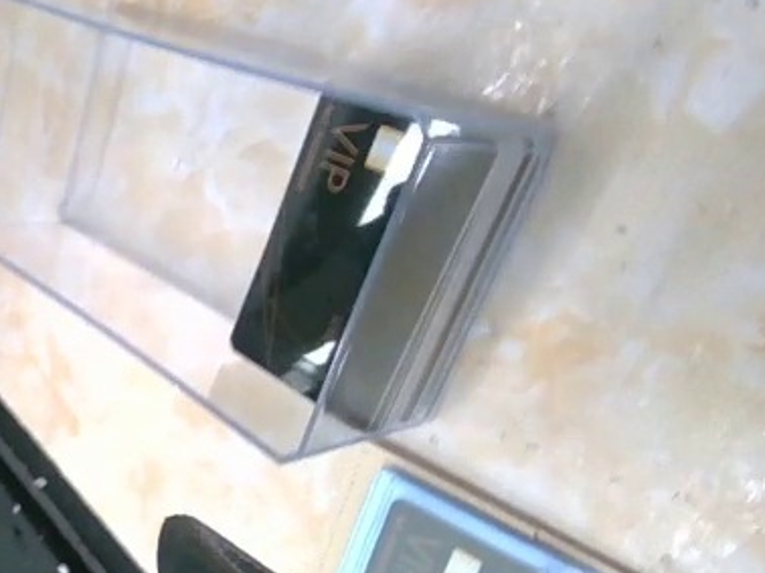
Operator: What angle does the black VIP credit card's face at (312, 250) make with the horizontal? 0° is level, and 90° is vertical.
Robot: 6 degrees
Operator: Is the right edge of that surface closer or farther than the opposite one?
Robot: closer
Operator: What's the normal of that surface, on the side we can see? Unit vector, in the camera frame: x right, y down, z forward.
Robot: x=-0.63, y=0.01, z=-0.78
